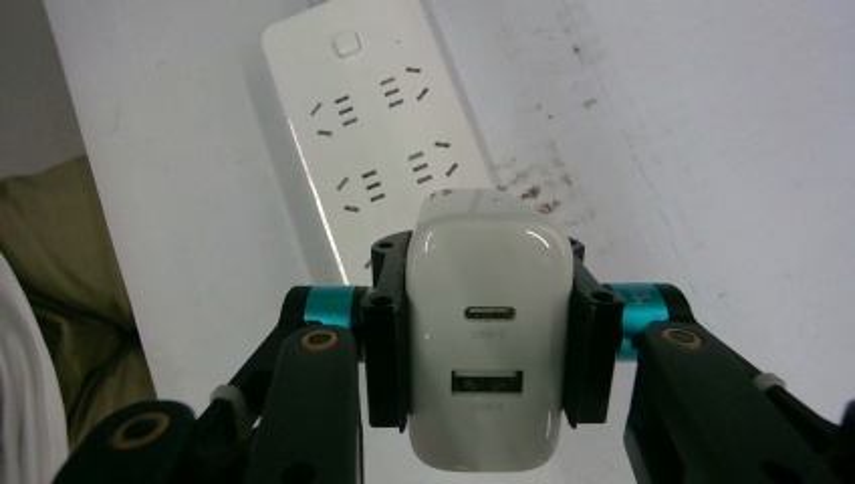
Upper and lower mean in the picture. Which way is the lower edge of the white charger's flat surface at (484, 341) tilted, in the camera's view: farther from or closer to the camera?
Farther from the camera.

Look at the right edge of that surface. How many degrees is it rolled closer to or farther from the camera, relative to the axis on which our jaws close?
Closer to the camera by 2 degrees.

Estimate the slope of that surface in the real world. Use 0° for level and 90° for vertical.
17 degrees.

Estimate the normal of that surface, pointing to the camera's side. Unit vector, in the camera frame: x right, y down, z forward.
[-0.03, 0.21, -0.98]

